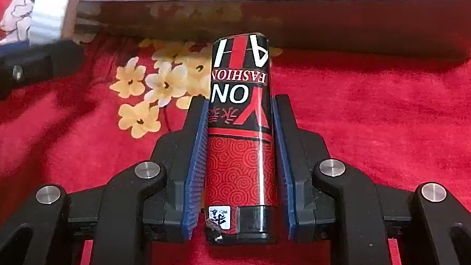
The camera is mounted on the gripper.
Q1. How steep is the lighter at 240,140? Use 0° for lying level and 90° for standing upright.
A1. 1 deg

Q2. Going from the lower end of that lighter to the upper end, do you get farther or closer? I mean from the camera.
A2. farther

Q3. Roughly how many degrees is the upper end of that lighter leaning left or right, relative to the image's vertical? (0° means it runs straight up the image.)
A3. 1 deg left

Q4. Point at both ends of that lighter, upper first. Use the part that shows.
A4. 239,34 and 242,244

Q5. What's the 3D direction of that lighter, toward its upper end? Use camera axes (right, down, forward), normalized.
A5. x=0.00, y=-0.94, z=0.34

